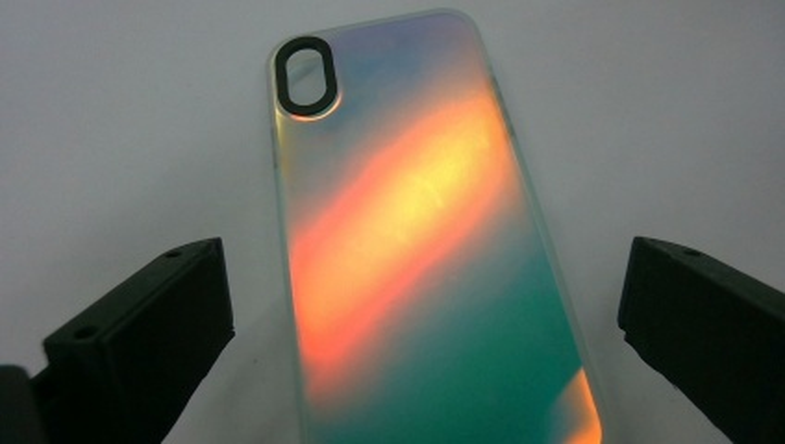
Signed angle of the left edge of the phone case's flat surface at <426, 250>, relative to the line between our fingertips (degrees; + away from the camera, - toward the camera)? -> 2
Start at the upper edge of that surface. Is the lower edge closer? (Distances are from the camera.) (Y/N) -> Y
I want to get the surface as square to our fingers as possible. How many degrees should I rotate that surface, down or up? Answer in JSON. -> {"turn": "down", "degrees": 38}
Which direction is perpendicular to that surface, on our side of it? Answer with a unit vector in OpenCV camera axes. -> (-0.04, -0.36, -0.93)
